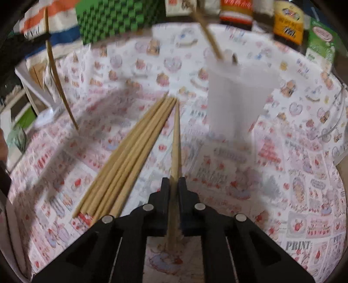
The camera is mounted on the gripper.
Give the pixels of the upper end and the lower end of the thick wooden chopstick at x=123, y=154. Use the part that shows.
x=165, y=96 and x=89, y=215

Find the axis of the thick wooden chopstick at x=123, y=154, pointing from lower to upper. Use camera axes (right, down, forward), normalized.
(0.31, -0.71, 0.63)

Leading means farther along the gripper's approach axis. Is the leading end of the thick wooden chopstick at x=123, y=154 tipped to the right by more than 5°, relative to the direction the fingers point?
yes

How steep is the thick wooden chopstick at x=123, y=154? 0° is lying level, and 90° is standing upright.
0°

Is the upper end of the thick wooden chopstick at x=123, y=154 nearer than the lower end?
no

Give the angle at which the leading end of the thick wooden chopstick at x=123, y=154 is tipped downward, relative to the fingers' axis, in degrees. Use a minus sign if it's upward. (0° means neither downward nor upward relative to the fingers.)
-36

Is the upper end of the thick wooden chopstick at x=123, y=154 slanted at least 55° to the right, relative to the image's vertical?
no

